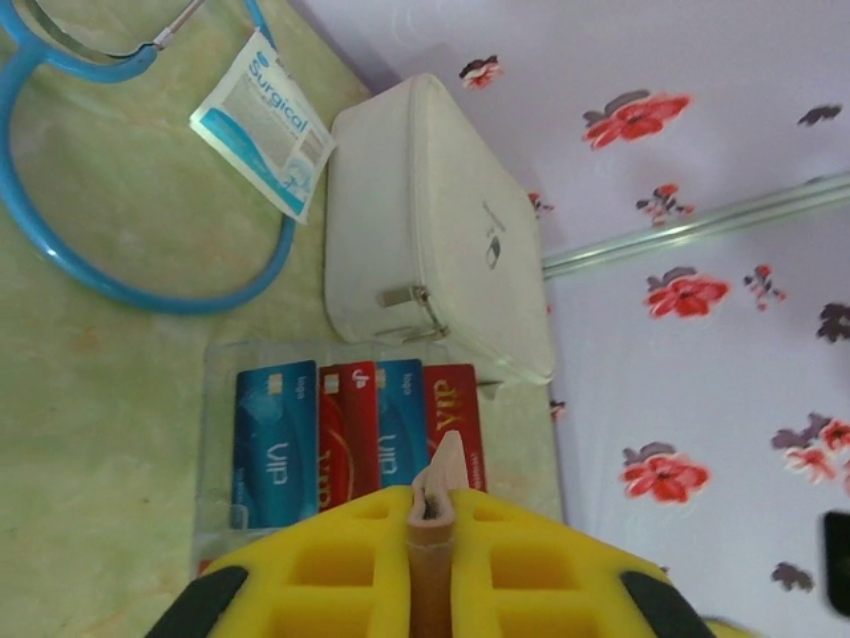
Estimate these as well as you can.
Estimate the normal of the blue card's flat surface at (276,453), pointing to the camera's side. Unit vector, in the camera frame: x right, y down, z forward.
(-0.35, -0.28, -0.89)

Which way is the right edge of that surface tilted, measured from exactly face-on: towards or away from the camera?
Towards

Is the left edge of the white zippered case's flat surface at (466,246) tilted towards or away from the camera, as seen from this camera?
Towards

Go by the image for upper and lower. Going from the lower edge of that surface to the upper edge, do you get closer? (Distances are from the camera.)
No

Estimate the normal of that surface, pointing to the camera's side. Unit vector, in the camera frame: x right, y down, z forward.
(0.85, -0.21, -0.48)

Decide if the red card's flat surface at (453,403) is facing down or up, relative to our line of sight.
Up

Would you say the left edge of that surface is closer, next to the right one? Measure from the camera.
Yes

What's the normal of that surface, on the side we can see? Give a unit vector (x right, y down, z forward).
(0.12, -0.32, -0.94)

